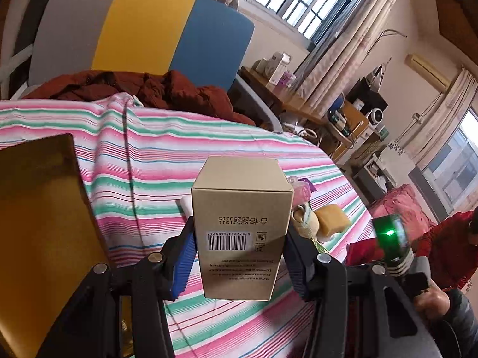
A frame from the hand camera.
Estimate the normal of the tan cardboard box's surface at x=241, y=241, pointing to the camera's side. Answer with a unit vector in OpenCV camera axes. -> [-0.01, 0.35, -0.94]
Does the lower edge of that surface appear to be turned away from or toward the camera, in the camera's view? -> away
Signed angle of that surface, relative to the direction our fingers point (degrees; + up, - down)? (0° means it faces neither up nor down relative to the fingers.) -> -2
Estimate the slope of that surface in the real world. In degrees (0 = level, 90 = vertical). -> 70°
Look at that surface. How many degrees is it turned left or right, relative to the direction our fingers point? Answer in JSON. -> {"direction": "left", "degrees": 1}
